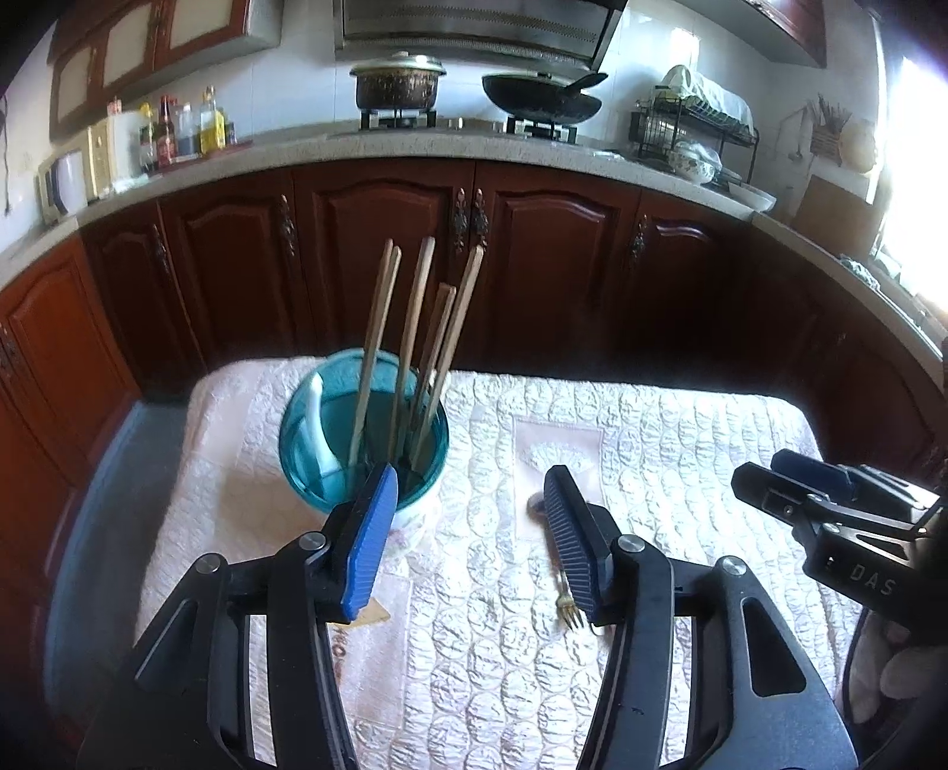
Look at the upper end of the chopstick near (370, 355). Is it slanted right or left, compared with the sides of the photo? Right
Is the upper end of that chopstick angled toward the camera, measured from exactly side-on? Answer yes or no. Yes
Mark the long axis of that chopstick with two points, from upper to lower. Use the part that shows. (395, 240) and (351, 471)
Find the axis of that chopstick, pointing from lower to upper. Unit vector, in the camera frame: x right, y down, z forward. [0.24, -0.95, -0.21]
